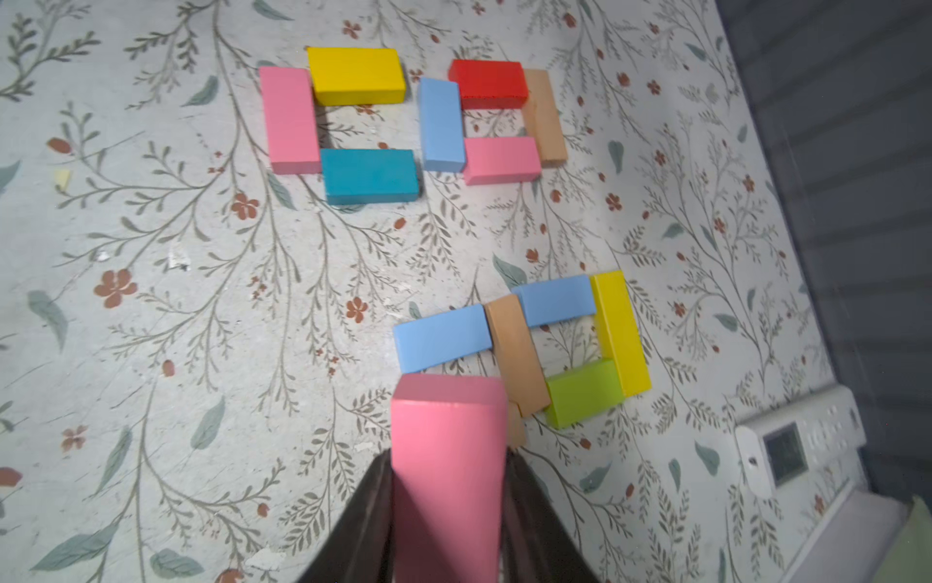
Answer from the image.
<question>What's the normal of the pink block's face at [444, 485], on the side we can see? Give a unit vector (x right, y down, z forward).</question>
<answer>(0.02, 0.13, -0.99)</answer>
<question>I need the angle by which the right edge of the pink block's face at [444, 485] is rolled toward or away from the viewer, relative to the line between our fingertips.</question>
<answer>1° toward the viewer</answer>
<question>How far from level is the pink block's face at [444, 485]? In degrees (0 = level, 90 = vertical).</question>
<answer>26°</answer>
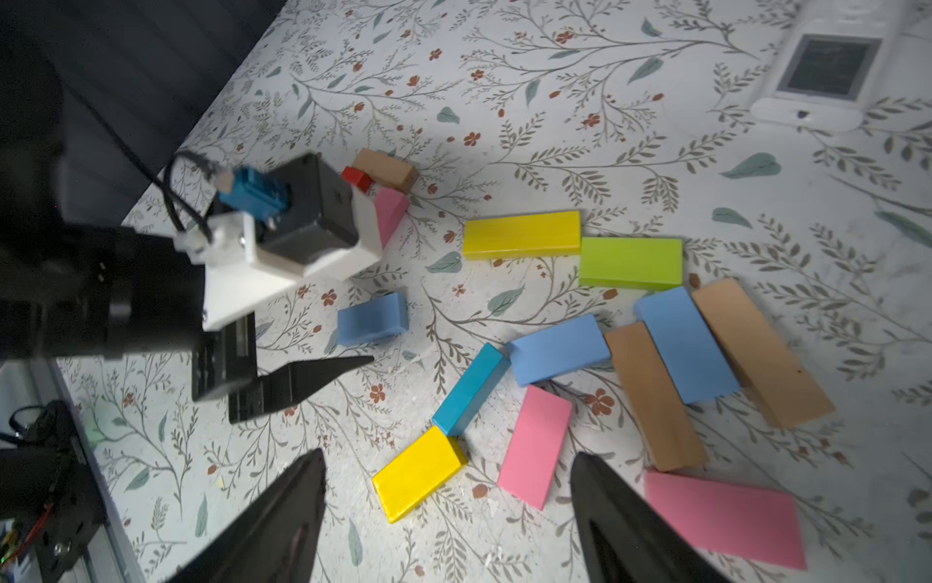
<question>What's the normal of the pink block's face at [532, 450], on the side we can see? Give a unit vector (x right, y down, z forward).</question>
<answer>(-0.29, -0.34, -0.89)</answer>
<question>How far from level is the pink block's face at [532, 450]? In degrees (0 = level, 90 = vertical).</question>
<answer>1°</answer>
